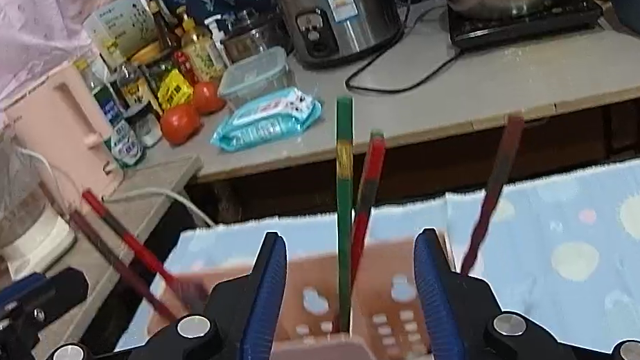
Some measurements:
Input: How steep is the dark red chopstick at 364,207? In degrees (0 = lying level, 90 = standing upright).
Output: 56°
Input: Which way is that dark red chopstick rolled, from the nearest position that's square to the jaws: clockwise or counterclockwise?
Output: clockwise
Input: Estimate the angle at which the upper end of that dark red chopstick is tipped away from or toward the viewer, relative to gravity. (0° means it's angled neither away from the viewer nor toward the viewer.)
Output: away from the viewer by 15°
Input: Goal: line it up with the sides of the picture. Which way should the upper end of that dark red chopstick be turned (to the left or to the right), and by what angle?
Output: turn it to the left by 12°
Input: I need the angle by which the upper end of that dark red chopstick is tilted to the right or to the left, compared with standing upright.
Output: to the right by 31°
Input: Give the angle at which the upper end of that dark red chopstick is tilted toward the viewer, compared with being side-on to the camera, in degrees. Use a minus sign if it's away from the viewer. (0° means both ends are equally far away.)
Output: 21
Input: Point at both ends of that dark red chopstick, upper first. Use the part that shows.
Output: 379,131 and 348,284
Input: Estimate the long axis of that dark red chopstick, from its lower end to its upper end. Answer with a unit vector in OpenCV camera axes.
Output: (0.16, -0.94, -0.30)
